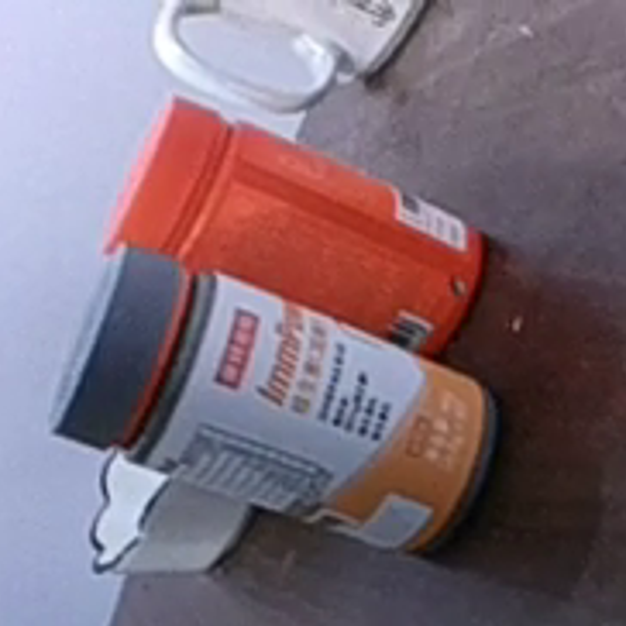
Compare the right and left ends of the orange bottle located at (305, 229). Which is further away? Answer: Right.
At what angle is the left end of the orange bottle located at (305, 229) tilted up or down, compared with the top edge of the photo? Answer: Up by 22°.
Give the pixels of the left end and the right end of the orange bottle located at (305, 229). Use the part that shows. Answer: (136, 164) and (470, 301)
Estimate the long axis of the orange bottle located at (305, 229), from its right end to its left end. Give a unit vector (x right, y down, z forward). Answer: [-0.89, -0.37, -0.28]
